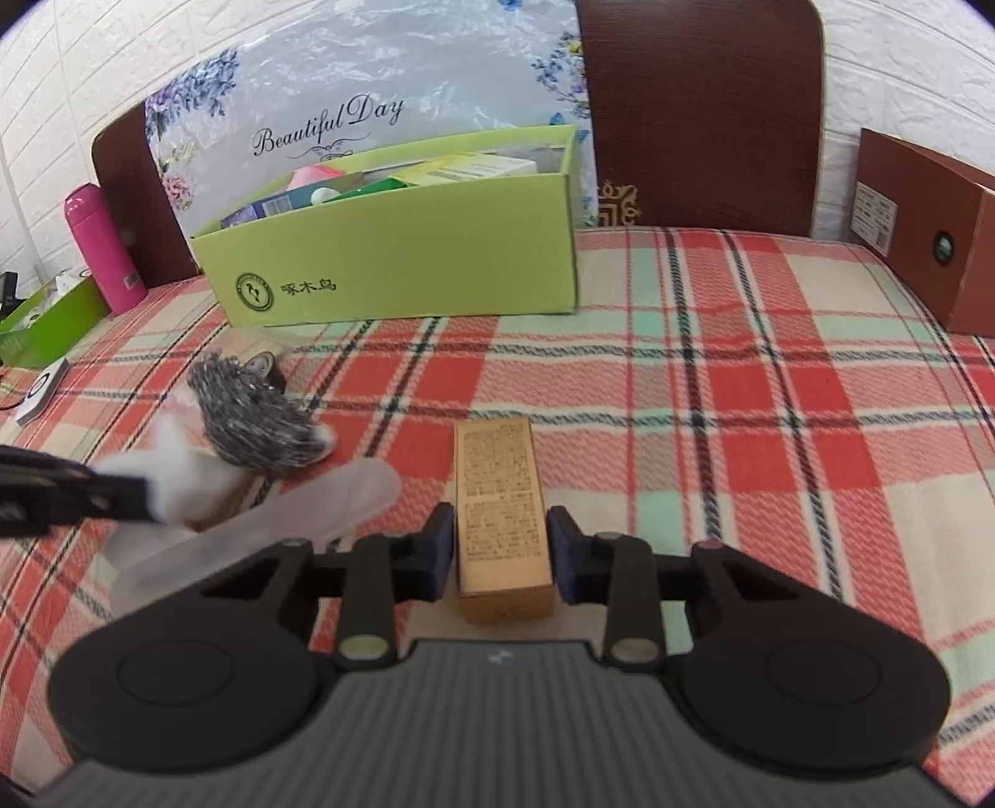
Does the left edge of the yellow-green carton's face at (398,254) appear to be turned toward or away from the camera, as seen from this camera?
away from the camera
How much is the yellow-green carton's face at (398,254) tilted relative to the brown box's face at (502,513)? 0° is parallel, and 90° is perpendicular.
88°
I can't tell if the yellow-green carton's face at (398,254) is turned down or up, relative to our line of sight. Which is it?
down
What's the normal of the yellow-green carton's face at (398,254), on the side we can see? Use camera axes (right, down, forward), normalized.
(-0.18, 0.72, -0.67)
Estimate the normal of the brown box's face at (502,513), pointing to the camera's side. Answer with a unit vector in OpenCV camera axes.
(-0.07, -0.72, -0.69)
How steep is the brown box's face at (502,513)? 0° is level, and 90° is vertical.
4°
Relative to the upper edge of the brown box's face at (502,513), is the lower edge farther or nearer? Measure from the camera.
nearer
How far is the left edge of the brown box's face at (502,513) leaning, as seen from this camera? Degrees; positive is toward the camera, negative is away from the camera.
-4
